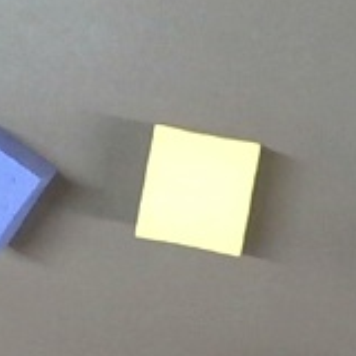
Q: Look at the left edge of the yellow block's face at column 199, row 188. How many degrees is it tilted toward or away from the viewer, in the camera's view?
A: 1 degree away
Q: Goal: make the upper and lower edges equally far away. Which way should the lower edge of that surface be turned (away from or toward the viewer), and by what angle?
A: Turn it 4 degrees toward the viewer
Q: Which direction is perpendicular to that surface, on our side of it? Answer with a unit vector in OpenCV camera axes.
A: [-0.05, 0.06, -1.00]
